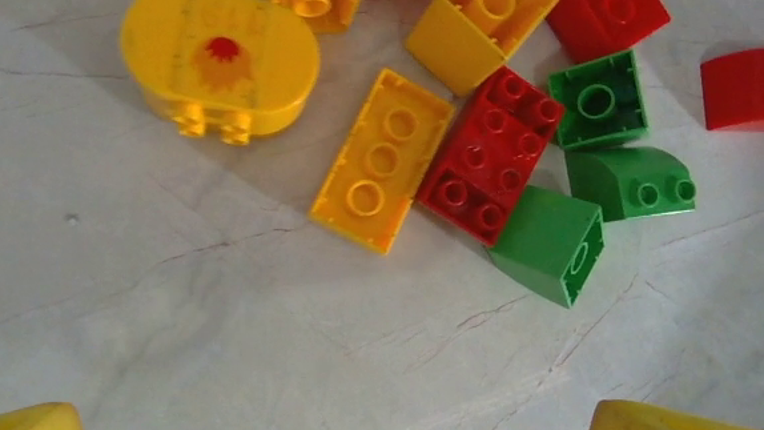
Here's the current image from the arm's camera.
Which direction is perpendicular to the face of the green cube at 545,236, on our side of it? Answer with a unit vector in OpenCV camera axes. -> x=-0.40, y=-0.48, z=-0.78
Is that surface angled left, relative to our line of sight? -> Yes.
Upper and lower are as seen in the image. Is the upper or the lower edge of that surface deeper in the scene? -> The upper edge.
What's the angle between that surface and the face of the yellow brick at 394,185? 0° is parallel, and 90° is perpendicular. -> 40°.
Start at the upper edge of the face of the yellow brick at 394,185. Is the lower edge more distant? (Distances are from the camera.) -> No.
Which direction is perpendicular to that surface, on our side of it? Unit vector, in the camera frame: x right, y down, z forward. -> x=0.18, y=-0.17, z=-0.97
